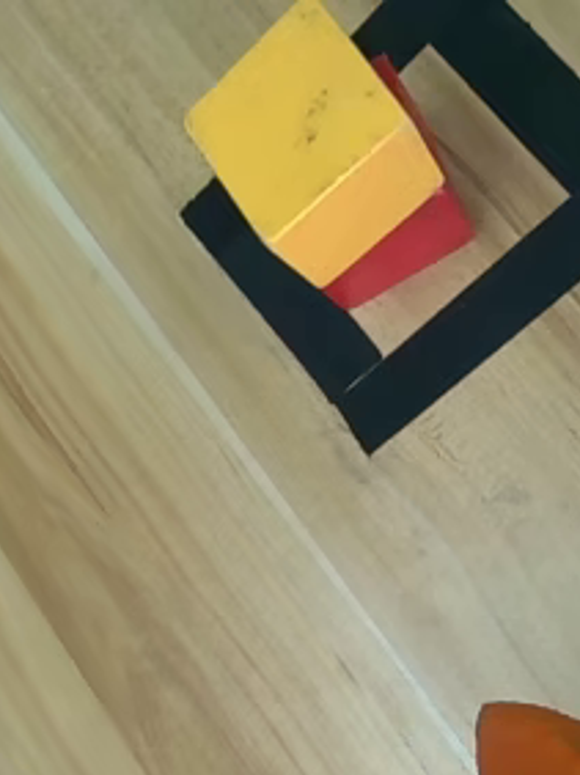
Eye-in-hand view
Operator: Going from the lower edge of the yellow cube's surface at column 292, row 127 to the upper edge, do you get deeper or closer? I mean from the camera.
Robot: Deeper.
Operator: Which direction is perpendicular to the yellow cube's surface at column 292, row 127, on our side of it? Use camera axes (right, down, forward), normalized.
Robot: (-0.36, -0.19, -0.91)
